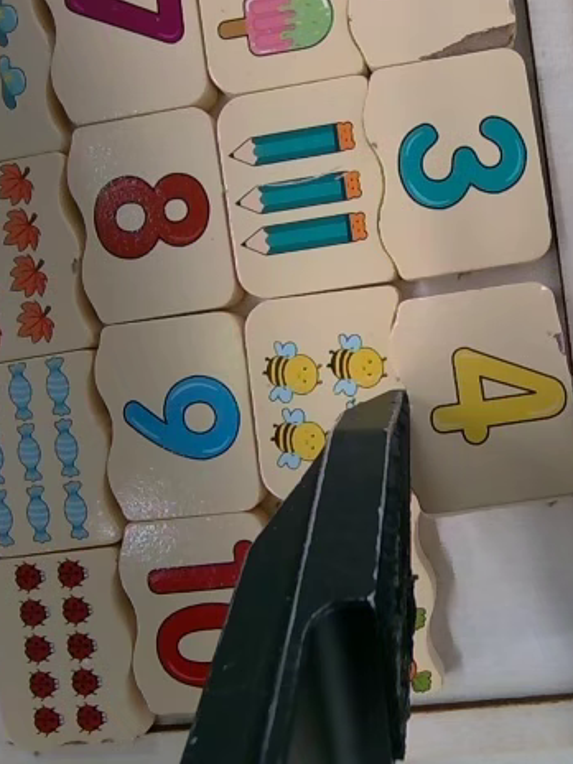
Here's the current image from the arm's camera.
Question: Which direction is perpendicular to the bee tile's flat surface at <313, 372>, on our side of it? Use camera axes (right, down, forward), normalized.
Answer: x=-0.30, y=0.06, z=-0.95

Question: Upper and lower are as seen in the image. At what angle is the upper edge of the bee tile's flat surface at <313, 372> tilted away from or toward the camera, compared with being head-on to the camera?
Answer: 3° toward the camera

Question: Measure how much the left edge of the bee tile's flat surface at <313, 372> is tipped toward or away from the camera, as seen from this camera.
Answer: 15° away from the camera

